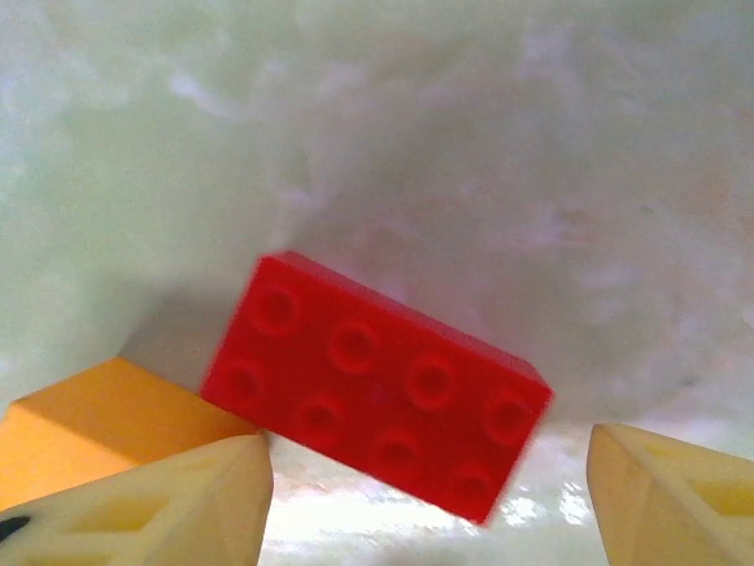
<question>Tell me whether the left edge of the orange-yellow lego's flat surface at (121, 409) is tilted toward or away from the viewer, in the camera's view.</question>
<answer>toward the viewer</answer>
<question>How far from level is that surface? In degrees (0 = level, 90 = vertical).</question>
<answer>90°</answer>
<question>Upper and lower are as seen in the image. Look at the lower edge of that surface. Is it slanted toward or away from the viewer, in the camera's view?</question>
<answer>toward the viewer</answer>
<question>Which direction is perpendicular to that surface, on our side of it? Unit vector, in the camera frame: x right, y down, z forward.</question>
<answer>(0.47, -0.87, -0.15)</answer>
